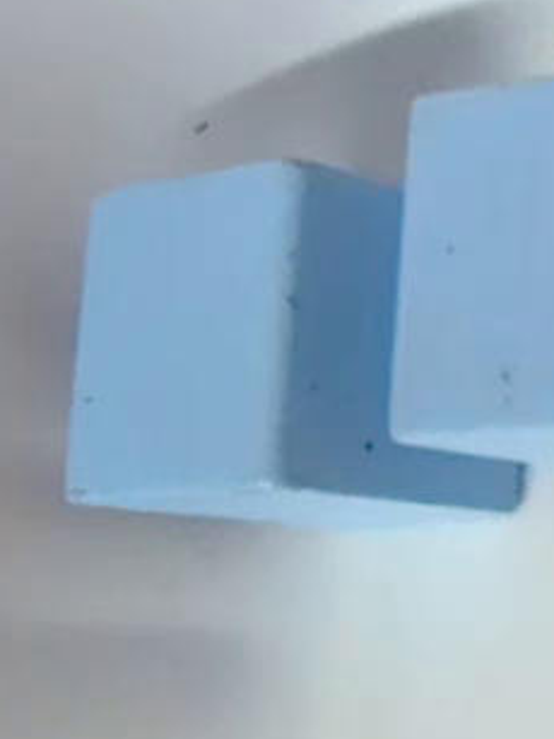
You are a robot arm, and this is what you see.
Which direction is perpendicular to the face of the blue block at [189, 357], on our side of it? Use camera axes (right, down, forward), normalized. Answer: (-0.78, -0.13, -0.62)
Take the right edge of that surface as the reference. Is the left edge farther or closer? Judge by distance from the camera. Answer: farther
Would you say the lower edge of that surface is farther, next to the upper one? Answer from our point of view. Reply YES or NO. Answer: NO
